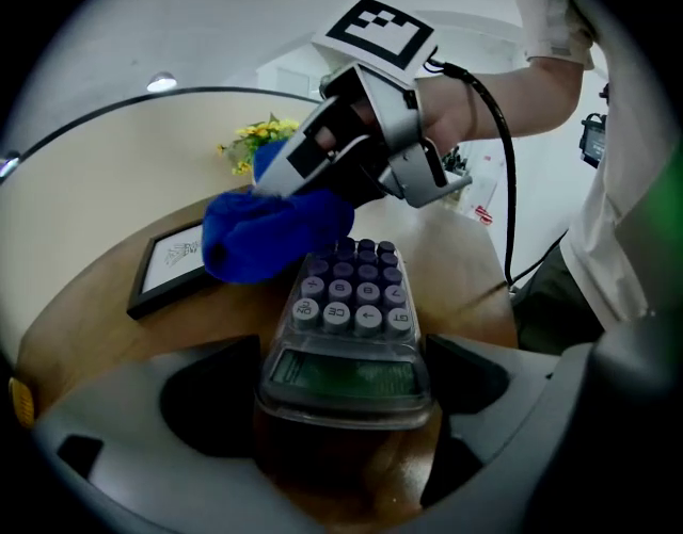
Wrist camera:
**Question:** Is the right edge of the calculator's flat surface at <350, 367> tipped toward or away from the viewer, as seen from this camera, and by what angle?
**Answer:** away from the viewer by 3 degrees

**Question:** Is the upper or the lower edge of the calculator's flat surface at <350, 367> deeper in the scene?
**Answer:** the upper edge

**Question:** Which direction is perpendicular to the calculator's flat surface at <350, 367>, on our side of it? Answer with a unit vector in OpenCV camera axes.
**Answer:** x=0.02, y=-0.78, z=-0.62

